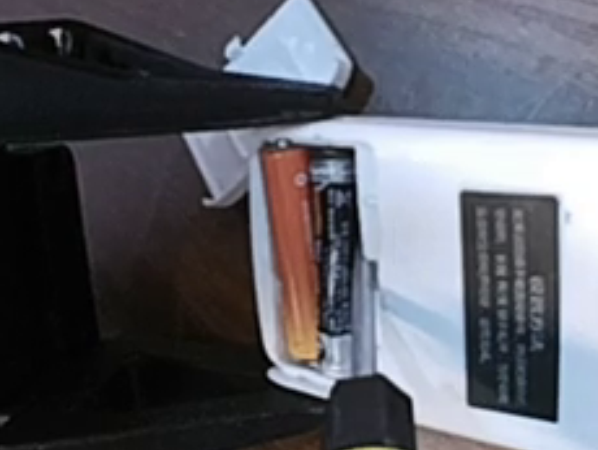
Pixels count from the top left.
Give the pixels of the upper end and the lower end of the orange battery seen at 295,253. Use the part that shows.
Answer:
285,143 and 306,363
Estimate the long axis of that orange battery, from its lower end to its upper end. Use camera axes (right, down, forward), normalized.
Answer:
x=-0.09, y=-0.95, z=-0.28
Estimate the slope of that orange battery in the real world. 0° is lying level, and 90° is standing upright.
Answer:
25 degrees
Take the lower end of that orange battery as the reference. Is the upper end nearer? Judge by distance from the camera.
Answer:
yes
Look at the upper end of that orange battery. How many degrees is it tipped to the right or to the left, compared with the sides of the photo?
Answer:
left by 6 degrees
